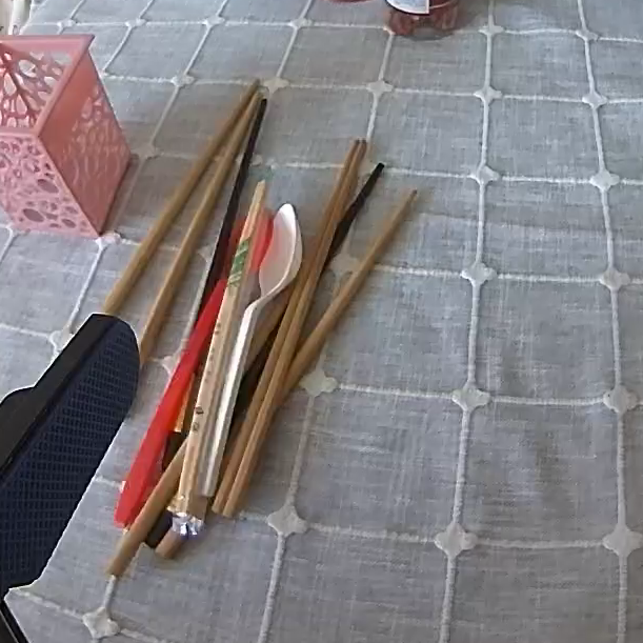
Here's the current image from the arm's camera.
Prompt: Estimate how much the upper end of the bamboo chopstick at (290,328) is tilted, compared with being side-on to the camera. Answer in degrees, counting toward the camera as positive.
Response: -29

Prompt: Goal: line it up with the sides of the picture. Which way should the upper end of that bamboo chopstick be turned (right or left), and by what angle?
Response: Turn it left by 20 degrees.

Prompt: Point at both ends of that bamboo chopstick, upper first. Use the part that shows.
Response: (361,140) and (223,515)

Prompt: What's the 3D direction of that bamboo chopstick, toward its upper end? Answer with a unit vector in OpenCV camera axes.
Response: [0.29, -0.84, 0.46]

